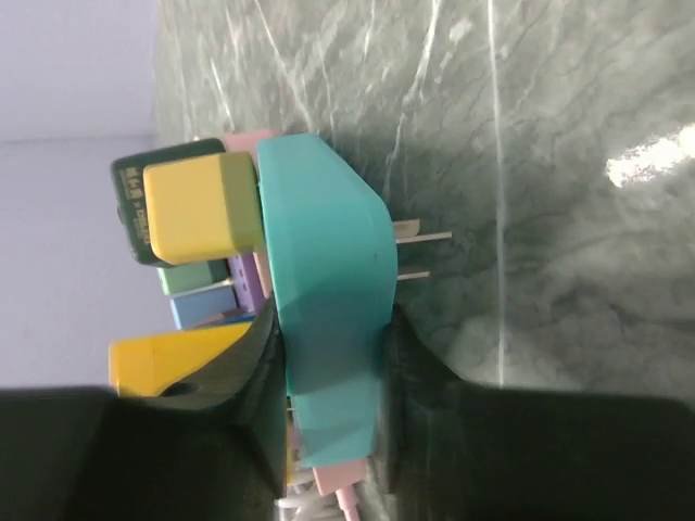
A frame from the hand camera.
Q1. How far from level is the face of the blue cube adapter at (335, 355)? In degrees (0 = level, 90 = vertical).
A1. 68°

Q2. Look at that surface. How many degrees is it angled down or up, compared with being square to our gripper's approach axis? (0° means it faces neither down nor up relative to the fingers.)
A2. 11° up

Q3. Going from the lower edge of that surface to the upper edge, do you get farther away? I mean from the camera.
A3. no

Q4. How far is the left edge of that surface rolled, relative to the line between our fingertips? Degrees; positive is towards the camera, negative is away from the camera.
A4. 9

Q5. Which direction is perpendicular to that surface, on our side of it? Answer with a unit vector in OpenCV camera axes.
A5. x=0.14, y=0.63, z=-0.77

